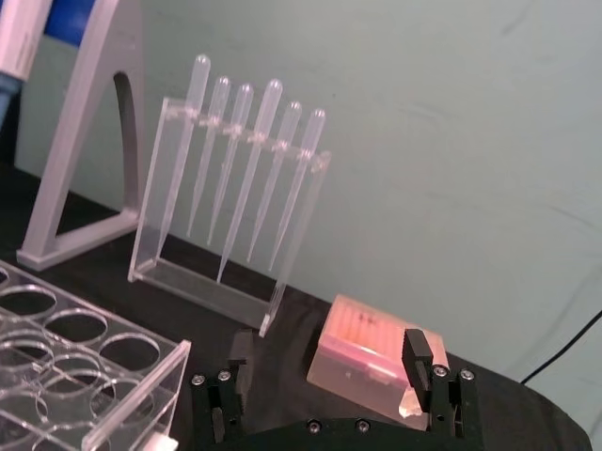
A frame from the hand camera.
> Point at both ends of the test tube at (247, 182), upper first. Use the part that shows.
(277, 80) and (218, 282)
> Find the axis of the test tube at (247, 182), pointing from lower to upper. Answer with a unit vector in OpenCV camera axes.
x=0.32, y=-0.88, z=-0.36
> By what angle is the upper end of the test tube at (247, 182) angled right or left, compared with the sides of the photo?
16 degrees right.
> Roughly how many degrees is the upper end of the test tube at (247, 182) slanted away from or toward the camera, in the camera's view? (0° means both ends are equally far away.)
19 degrees toward.
